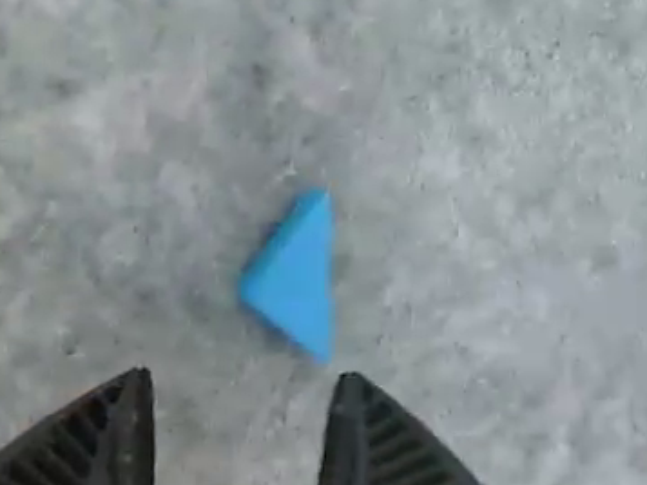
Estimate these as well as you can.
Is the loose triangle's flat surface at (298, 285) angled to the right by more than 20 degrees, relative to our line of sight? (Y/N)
Y
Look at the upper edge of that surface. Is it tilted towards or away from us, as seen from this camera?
towards
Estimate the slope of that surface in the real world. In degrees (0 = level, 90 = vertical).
1 degree
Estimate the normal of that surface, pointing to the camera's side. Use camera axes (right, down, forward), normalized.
(0.64, 0.20, -0.74)
